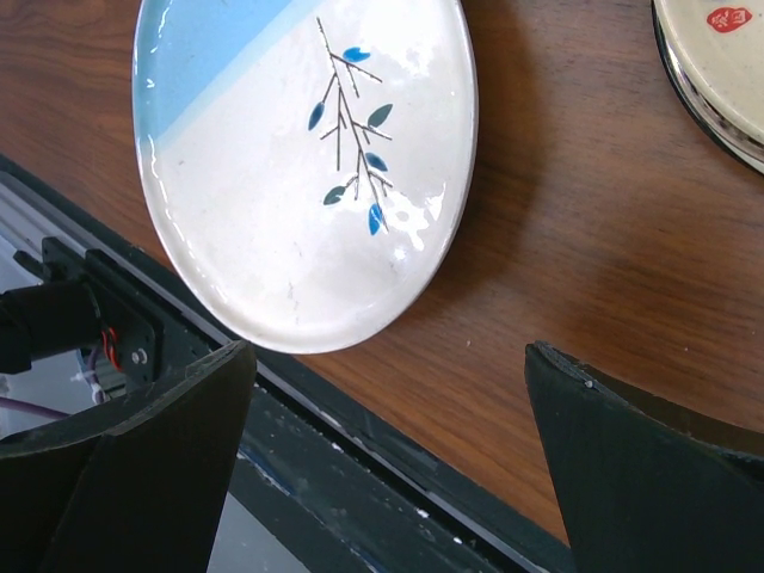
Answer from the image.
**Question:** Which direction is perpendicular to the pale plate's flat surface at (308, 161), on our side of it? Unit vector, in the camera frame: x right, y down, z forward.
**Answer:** (-0.55, 0.21, -0.81)

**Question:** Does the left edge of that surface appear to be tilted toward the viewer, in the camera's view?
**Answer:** nope

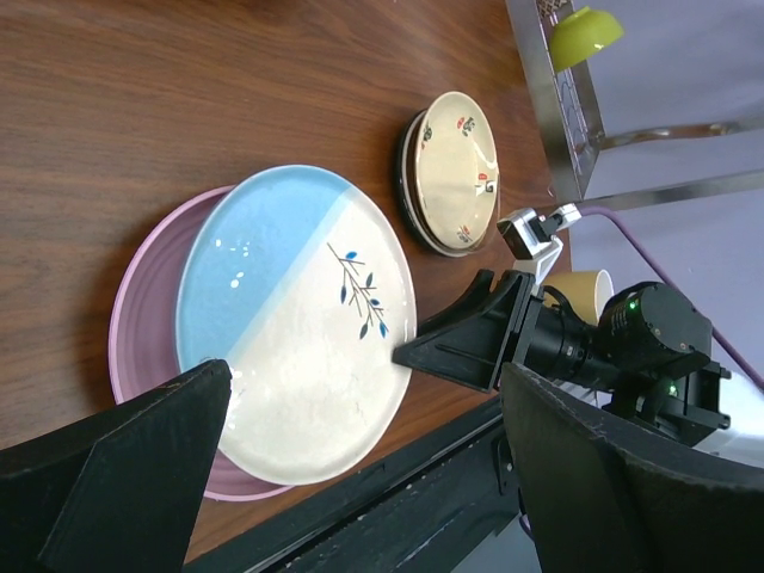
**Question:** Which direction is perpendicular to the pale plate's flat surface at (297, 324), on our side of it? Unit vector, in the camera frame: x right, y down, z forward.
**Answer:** (0.77, -0.06, -0.63)

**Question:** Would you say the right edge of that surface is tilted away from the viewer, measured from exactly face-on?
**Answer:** yep

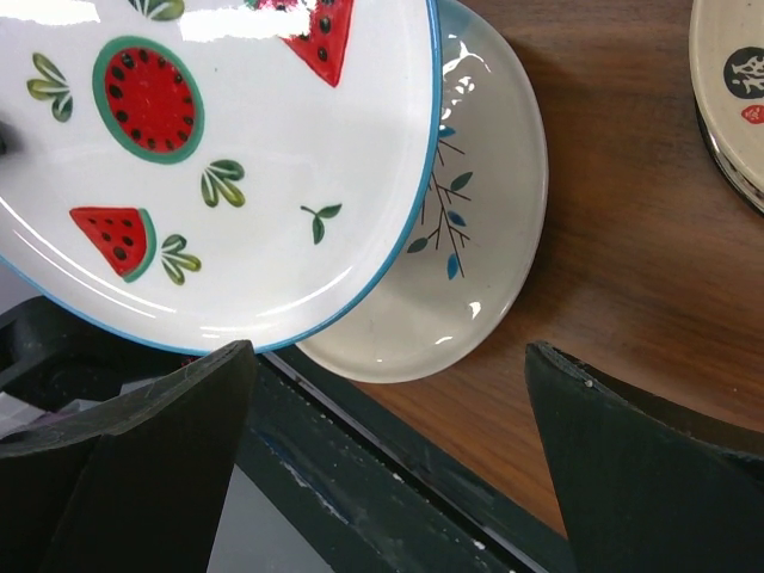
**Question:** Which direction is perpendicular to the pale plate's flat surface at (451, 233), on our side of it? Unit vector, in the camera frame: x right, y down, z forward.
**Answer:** (-0.63, 0.10, -0.77)

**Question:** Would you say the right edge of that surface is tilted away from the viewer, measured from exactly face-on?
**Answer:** nope

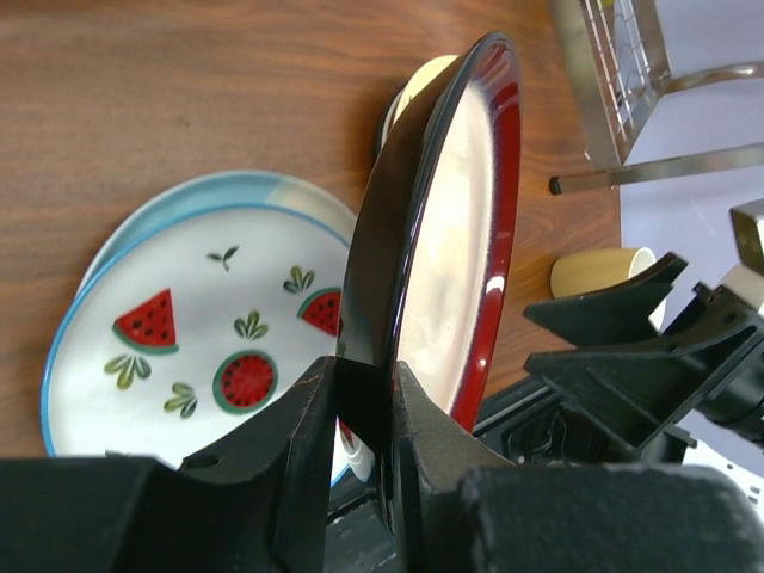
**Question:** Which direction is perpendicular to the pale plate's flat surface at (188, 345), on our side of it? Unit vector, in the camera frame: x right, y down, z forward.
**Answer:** (0.62, 0.14, -0.77)

